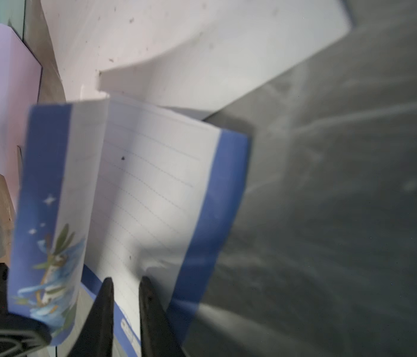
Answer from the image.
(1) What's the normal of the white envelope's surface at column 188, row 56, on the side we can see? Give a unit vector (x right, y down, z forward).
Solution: (-0.44, 0.14, -0.89)
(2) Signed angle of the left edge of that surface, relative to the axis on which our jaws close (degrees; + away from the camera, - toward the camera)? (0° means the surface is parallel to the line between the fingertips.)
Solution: 47
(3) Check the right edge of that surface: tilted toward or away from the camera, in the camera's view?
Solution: toward
